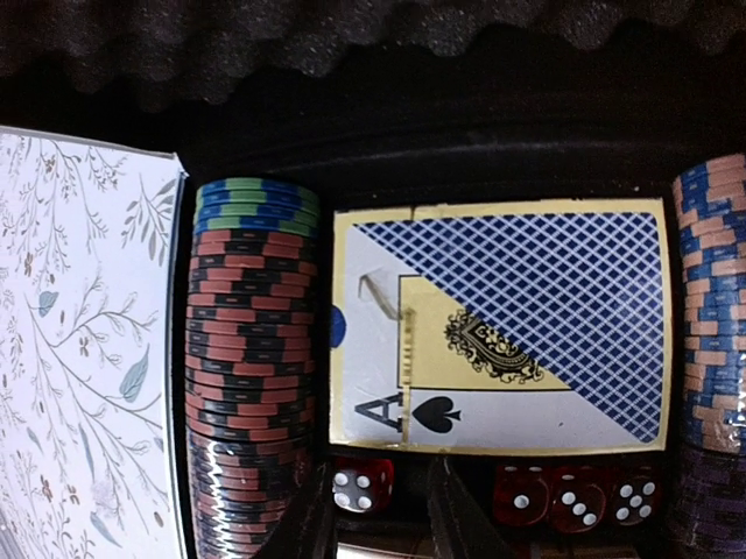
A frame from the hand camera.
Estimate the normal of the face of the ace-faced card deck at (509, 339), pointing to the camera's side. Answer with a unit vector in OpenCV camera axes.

[-0.31, -0.11, -0.94]

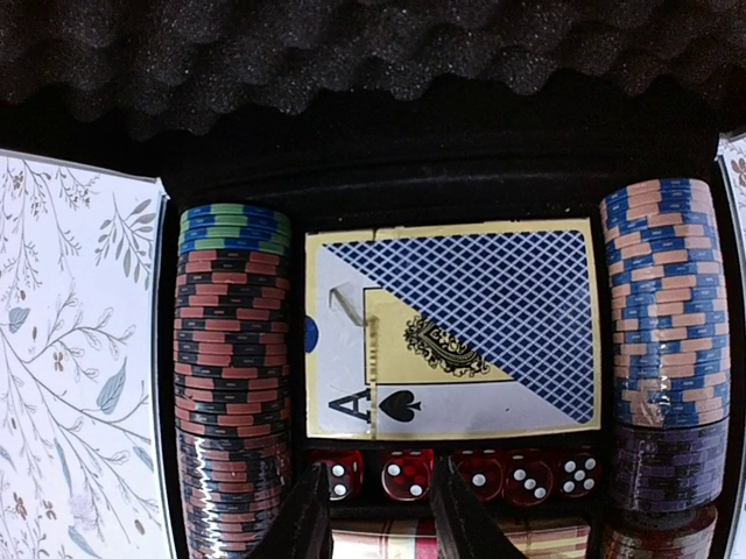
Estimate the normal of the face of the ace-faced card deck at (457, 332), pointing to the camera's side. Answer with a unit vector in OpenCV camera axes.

[-0.19, -0.14, -0.97]

